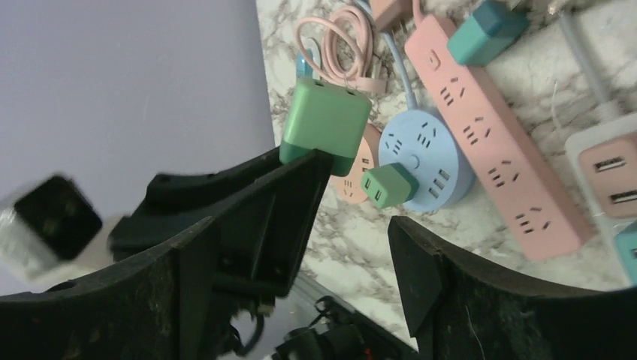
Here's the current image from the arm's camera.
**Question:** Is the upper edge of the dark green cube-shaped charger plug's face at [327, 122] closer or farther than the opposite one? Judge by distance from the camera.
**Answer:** Closer

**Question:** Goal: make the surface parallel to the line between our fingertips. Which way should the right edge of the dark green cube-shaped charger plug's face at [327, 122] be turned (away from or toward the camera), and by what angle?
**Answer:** Turn it toward the camera by 6 deg

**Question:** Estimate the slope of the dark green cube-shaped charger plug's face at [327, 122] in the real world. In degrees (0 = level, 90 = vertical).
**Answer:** 64 deg

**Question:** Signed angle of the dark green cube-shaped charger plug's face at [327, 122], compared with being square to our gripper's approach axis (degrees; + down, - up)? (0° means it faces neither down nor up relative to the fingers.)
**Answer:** -31

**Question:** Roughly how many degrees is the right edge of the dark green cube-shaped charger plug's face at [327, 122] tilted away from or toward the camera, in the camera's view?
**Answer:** Away from the camera by 8 deg

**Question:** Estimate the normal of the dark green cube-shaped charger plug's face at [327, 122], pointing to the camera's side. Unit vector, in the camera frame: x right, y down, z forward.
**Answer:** [0.11, 0.32, -0.94]

